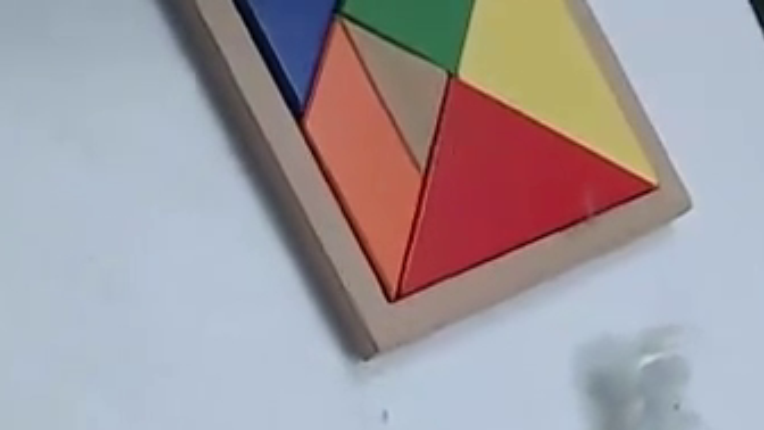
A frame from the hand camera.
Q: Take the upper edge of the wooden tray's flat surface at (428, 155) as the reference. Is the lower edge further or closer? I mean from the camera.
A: Closer
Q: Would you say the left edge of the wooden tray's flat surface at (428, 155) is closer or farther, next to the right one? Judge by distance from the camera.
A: Closer
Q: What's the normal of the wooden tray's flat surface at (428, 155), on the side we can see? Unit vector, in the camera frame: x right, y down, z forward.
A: [0.43, -0.45, -0.78]
